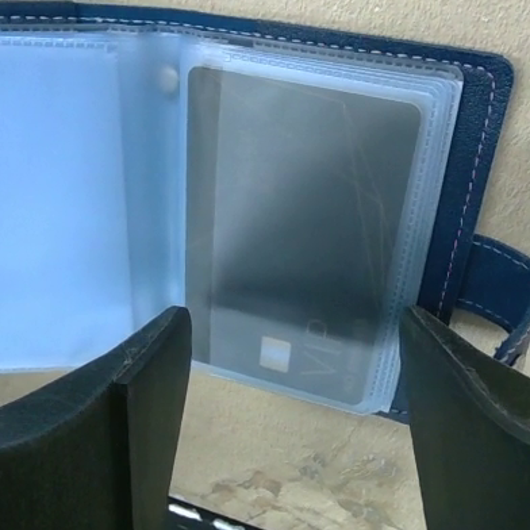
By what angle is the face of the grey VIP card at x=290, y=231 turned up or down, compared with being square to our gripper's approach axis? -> 24 degrees up.
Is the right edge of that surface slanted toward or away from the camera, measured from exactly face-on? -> Toward.
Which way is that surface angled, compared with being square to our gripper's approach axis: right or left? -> Left.
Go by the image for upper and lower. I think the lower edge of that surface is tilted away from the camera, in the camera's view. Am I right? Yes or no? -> Yes.
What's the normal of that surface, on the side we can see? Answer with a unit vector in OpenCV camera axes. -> [-0.31, 0.45, -0.84]
